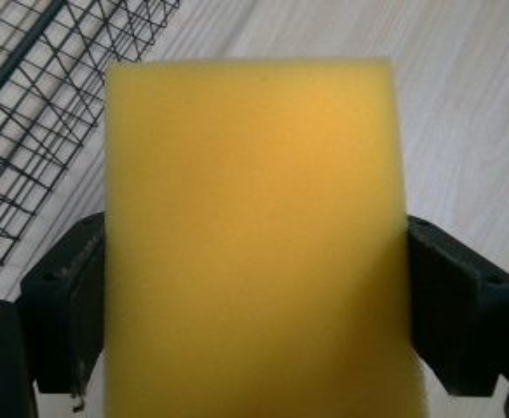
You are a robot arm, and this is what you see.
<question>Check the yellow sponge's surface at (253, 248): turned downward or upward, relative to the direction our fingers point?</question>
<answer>Up.</answer>
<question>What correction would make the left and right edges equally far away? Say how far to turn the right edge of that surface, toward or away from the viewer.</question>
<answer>Turn it 7 deg toward the viewer.</answer>
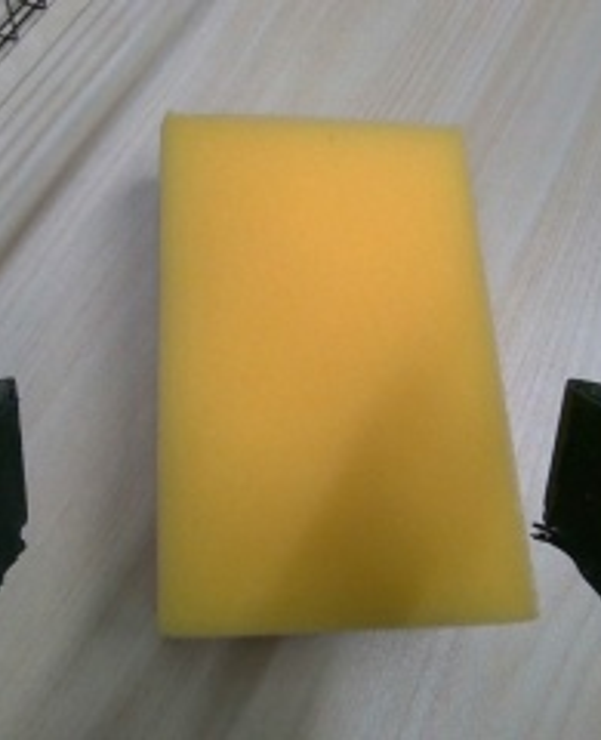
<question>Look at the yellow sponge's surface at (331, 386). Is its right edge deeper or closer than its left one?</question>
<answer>Deeper.</answer>
